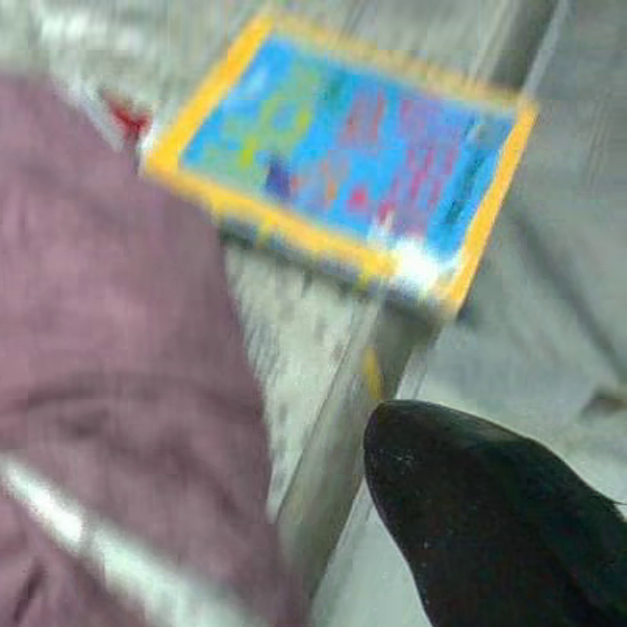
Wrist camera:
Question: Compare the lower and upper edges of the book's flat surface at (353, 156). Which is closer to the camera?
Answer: lower

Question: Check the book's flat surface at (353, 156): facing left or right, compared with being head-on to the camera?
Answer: right

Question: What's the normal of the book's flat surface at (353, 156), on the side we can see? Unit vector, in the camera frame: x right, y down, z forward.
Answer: (0.23, -0.50, -0.83)

